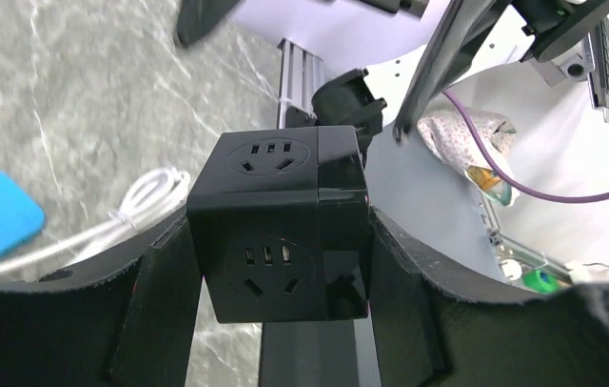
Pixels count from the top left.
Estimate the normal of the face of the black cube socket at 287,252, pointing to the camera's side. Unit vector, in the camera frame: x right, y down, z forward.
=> (-0.02, 0.45, -0.89)
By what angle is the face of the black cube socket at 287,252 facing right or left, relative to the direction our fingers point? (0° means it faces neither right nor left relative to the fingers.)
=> 1° left
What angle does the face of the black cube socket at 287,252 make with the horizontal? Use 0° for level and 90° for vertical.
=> 69°
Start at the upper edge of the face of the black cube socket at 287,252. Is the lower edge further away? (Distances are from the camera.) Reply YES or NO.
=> YES
